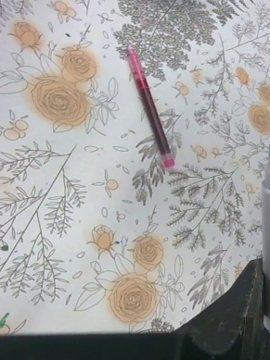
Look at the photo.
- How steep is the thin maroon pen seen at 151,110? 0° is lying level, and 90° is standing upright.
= 0°
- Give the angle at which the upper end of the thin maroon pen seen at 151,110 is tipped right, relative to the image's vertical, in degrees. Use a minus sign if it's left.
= -19
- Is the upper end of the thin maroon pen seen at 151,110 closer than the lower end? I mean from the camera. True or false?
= false
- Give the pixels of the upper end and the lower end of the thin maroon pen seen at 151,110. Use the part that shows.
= 129,46 and 170,167
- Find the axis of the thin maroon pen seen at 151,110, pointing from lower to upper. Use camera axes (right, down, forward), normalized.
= [-0.29, -0.93, 0.20]
